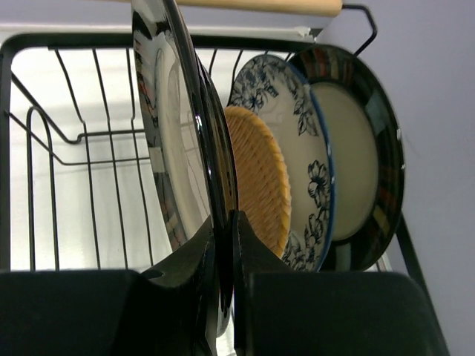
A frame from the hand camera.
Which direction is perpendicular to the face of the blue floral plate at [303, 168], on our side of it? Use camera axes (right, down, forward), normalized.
(-0.93, 0.04, -0.38)
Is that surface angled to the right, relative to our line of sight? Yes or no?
No
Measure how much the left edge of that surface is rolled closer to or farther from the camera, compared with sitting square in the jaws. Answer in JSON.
{"direction": "farther", "degrees": 67}
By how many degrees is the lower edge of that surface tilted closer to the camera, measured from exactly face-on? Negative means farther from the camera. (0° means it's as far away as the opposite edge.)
-3
